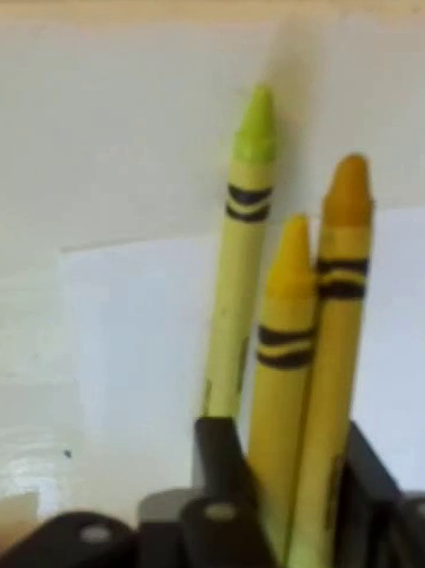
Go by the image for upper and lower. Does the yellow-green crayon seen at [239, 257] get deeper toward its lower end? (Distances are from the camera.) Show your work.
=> Ends: lower [216, 420]; upper [264, 84]
Axis, upper to lower (right, down, forward): [-0.11, 0.93, 0.36]
Result: Yes.
